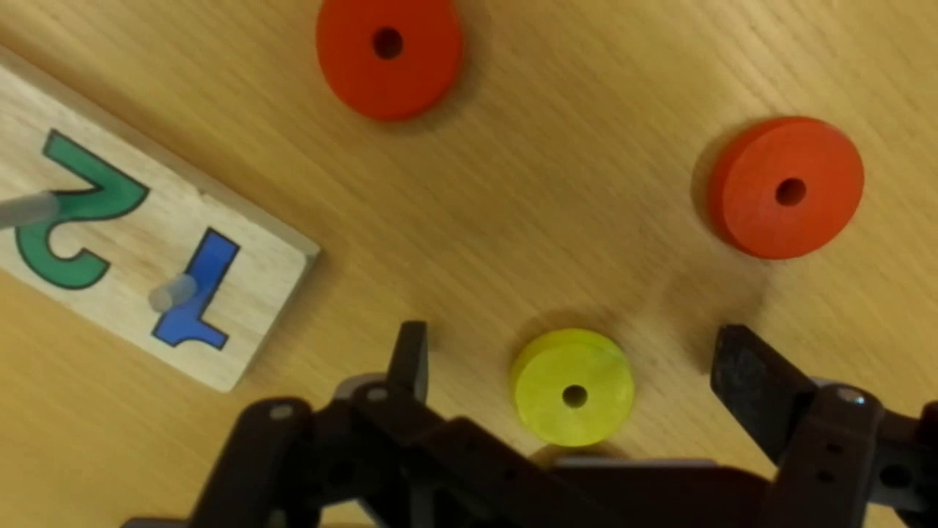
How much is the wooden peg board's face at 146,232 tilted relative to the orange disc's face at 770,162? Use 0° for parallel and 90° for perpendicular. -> 2 degrees
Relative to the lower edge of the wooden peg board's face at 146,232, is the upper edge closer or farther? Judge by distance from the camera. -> Closer
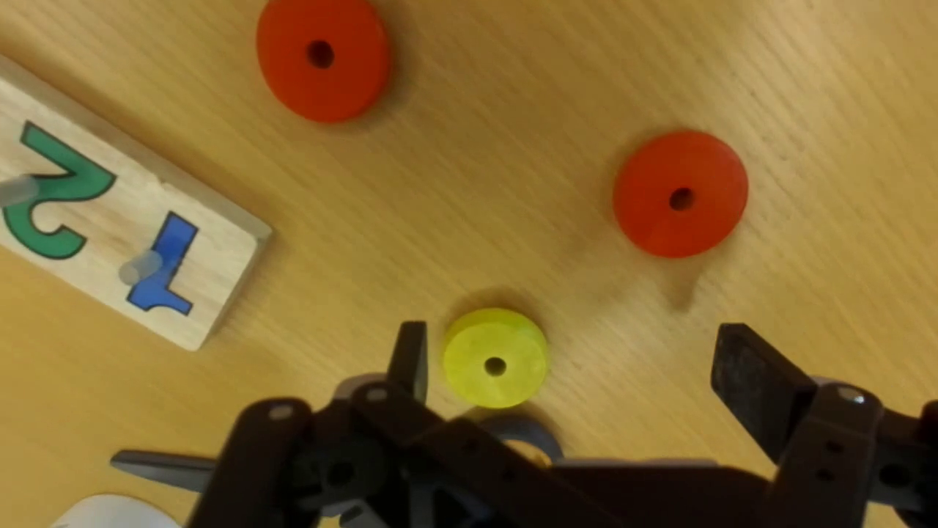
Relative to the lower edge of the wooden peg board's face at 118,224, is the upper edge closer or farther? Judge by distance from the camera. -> Closer
